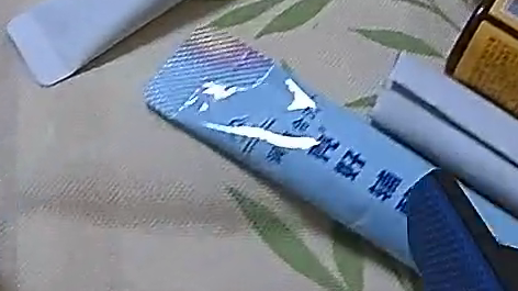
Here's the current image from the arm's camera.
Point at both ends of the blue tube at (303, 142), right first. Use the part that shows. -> (437, 230) and (169, 52)
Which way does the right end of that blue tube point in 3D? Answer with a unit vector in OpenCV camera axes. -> (0.75, 0.52, -0.41)
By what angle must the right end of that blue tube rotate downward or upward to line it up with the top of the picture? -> Turn it 33° upward
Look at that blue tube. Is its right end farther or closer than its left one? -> Closer
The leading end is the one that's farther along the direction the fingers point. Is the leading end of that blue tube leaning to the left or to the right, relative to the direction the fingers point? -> To the left
